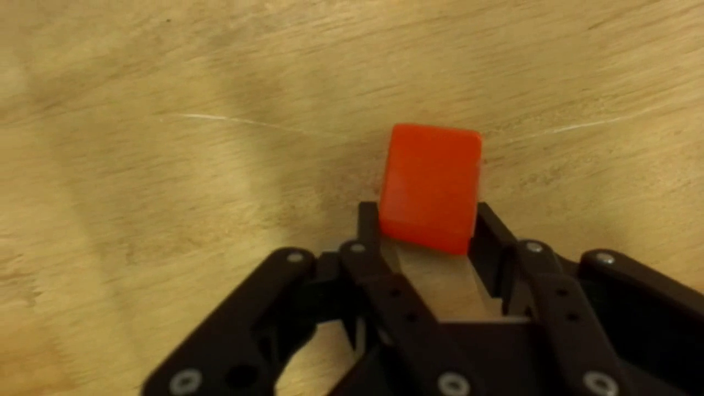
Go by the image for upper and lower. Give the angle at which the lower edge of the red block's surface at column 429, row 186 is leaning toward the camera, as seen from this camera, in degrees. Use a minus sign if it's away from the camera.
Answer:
2
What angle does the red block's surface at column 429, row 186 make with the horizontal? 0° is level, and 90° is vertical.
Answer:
16 deg
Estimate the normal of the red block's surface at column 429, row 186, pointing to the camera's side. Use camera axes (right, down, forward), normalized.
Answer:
(-0.21, -0.01, -0.98)
